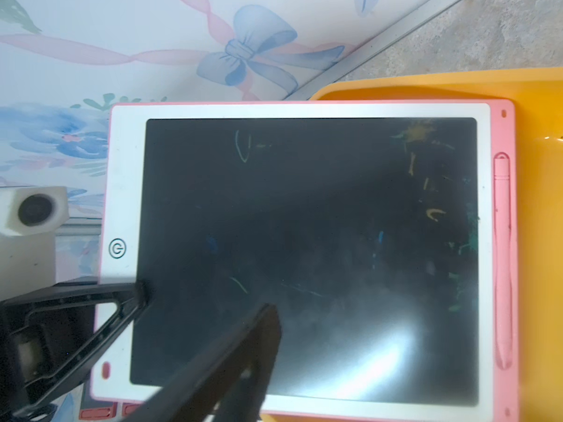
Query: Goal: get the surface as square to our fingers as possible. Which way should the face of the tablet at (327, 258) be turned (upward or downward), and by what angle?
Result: Turn it down by 30 degrees.
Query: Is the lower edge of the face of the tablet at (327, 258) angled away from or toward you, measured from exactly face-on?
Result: Away.
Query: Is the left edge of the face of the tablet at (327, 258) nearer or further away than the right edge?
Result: Further away.
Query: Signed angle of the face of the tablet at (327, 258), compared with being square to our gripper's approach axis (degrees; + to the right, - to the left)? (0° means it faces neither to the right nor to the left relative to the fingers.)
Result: -4
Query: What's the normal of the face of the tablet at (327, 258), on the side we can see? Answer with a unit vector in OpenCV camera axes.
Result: x=-0.48, y=0.12, z=-0.87
